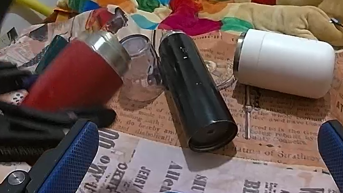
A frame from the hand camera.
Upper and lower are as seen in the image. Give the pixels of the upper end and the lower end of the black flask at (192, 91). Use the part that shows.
(170, 32) and (215, 150)

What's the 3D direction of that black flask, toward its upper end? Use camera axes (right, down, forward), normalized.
[-0.21, -0.72, 0.66]

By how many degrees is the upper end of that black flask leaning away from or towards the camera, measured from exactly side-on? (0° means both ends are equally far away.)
away by 44°

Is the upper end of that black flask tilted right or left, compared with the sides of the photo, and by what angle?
left by 21°

